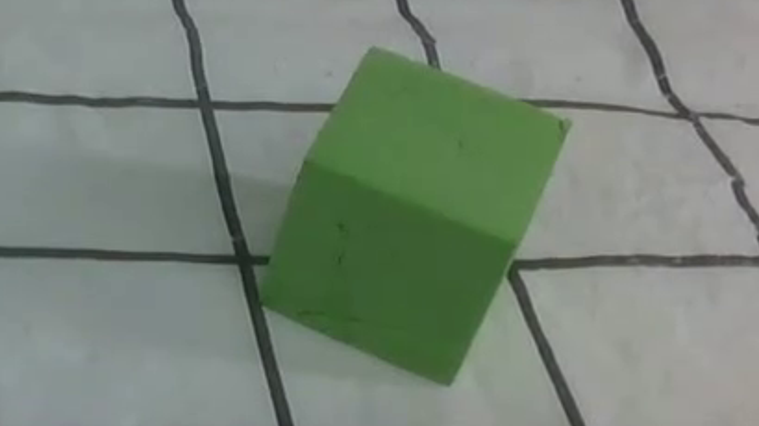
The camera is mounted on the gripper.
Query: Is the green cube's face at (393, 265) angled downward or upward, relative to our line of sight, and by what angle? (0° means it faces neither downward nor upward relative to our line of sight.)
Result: 41 degrees downward
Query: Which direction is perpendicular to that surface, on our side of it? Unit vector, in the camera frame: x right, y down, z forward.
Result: [-0.30, 0.60, -0.74]
